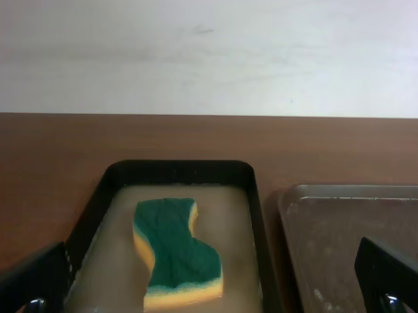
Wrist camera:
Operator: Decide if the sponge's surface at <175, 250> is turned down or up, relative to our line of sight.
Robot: Up.
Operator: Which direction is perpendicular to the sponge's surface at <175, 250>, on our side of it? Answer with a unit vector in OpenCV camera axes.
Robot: (0.01, -0.85, -0.53)
